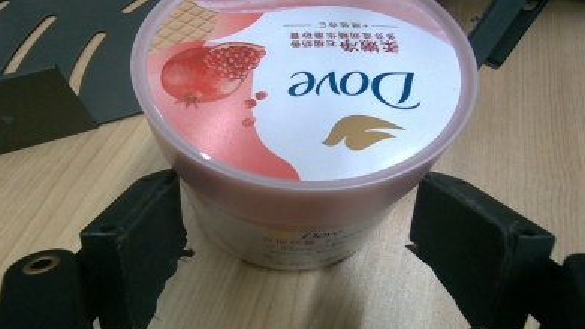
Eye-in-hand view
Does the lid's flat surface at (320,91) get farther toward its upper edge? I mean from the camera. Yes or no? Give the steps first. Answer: Normal (right, down, forward): (0.05, -0.49, -0.87)
Result: yes
